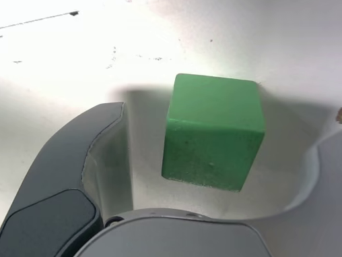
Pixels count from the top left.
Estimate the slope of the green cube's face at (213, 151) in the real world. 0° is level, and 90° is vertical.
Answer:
11 degrees.
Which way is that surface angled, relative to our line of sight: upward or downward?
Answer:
Down.
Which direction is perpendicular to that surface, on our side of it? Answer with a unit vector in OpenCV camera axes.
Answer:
[-0.04, 0.50, -0.86]
